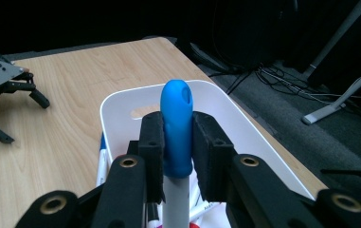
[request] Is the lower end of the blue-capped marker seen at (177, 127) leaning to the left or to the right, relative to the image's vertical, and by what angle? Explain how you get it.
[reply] Ends: lower (179, 177); upper (175, 80)
Result: 3° to the right.
